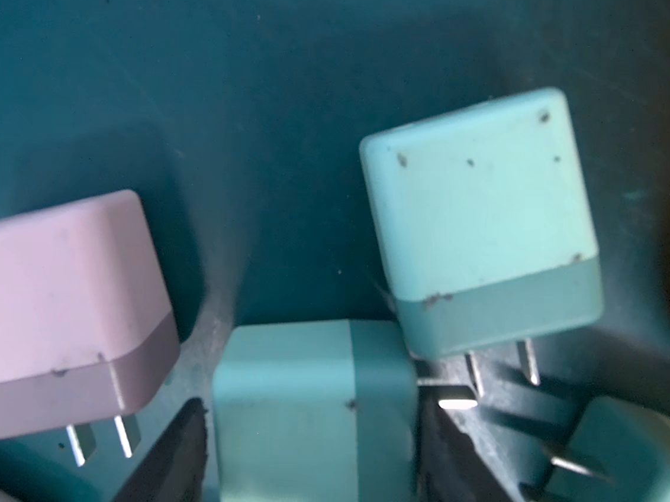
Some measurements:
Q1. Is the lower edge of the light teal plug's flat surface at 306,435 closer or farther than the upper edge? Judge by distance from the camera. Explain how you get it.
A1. Normal (right, down, forward): x=0.00, y=0.25, z=-0.97
Result: Farther.

